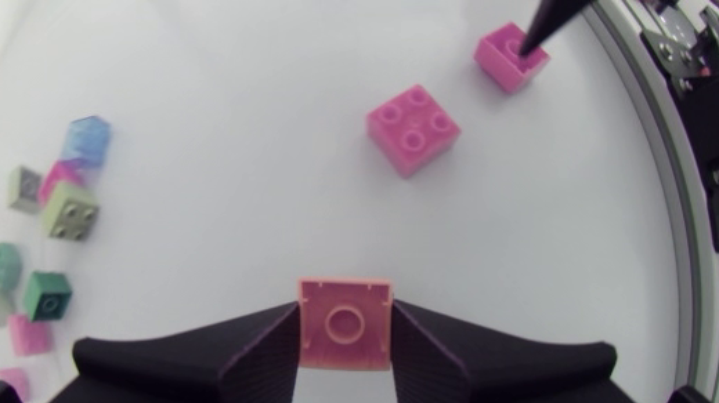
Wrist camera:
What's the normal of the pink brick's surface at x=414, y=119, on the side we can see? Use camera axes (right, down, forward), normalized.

(-0.04, -0.21, -0.98)

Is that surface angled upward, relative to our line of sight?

yes

